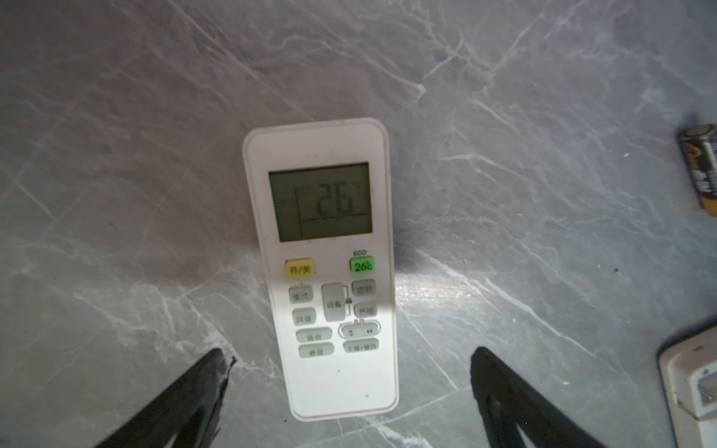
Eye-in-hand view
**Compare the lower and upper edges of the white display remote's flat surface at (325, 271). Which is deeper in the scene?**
lower

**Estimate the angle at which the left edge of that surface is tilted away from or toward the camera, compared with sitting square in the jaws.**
toward by 2 deg

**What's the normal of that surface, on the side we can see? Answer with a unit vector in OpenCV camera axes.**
x=0.09, y=0.28, z=-0.96

